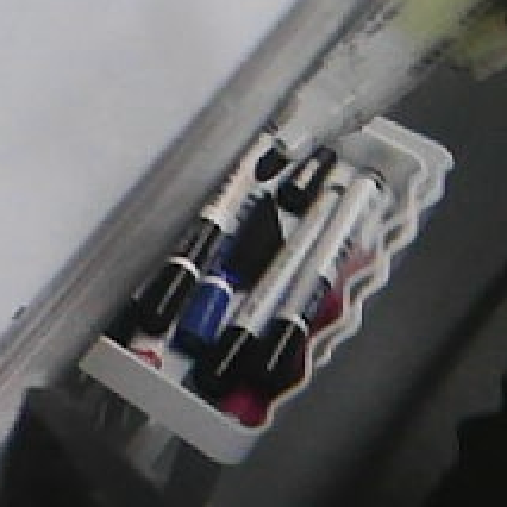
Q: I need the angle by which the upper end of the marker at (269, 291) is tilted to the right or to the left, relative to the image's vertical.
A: right by 32°
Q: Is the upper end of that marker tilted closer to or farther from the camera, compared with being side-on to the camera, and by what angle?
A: farther by 45°
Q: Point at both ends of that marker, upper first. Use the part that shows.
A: (337, 184) and (204, 397)
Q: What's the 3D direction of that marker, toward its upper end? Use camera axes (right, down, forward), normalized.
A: (0.37, -0.60, 0.71)
